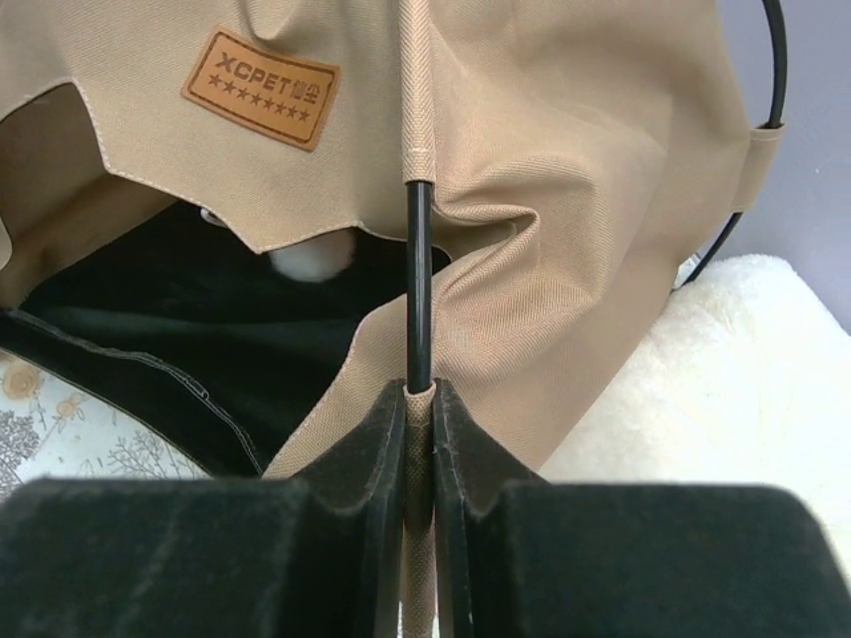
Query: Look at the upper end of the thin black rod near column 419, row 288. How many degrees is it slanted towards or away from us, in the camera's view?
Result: 4° away from us.
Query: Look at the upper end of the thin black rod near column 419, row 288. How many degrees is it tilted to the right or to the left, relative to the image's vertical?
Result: 0°.
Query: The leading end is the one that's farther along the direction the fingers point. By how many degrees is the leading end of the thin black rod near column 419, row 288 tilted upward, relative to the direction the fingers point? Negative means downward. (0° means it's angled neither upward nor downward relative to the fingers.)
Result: 40
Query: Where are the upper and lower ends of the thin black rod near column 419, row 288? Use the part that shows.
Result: column 420, row 181 and column 419, row 392
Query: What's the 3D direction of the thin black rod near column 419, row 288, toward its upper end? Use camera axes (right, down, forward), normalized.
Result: x=0.01, y=-1.00, z=0.01
